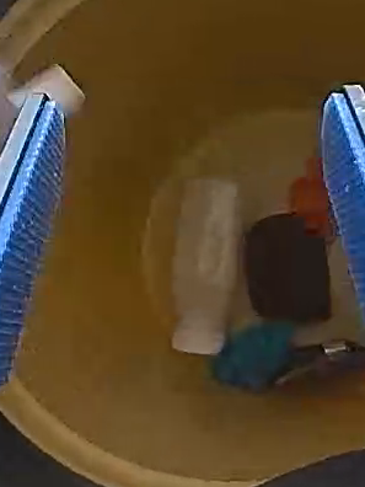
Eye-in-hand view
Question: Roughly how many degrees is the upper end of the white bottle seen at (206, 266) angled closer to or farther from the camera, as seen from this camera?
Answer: closer by 6 deg

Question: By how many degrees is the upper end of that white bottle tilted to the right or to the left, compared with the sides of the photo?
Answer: right by 7 deg

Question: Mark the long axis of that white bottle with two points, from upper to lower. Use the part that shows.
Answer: (216, 176) and (195, 355)

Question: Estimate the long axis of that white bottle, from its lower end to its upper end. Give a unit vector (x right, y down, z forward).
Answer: (0.11, -0.99, -0.07)

